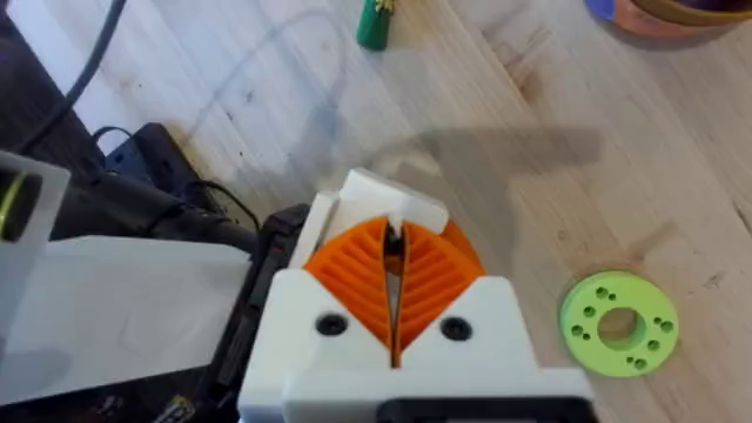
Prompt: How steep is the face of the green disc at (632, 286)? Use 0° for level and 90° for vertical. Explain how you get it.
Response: Normal (right, down, forward): (-0.15, 0.09, -0.99)
Up: (-0.16, 0.13, -0.98)
Result: 3°

